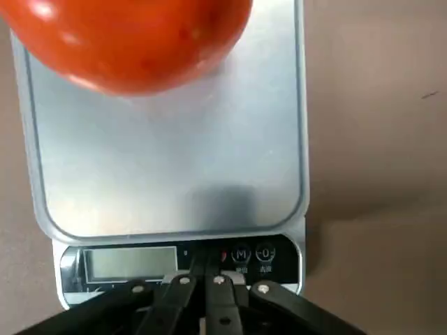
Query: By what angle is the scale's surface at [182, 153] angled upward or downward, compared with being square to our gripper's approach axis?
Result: 2° up.
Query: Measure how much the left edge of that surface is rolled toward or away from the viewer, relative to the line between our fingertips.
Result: 3° toward.
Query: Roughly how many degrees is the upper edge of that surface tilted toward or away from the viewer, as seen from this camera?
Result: 1° toward.
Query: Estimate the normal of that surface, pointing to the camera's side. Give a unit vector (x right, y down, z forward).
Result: x=0.03, y=0.07, z=-1.00
